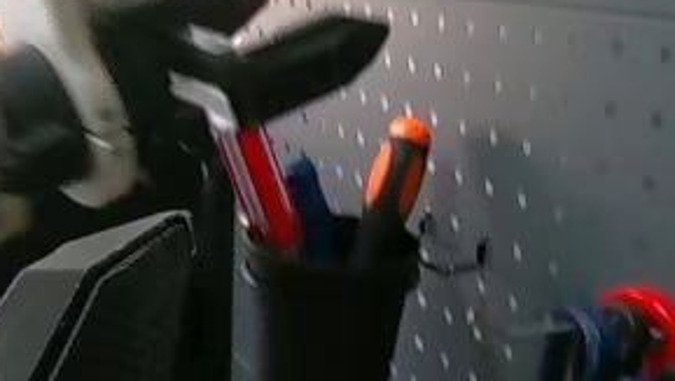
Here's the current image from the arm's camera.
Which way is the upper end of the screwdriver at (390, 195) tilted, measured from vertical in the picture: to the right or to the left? Right
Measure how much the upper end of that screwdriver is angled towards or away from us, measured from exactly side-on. 1 degree towards
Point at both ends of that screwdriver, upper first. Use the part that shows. (420, 121) and (361, 270)
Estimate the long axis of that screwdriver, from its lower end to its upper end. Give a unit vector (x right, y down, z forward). [0.37, -0.93, -0.03]
